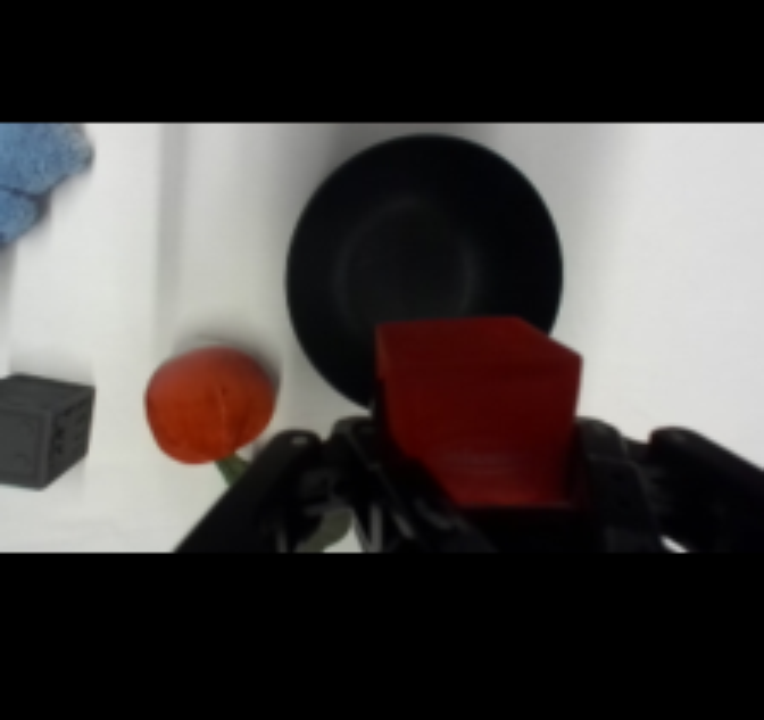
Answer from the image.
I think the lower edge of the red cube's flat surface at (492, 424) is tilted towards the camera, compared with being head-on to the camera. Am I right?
no
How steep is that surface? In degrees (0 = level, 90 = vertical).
6°
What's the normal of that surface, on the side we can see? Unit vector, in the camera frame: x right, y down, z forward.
[0.06, 0.28, -0.96]
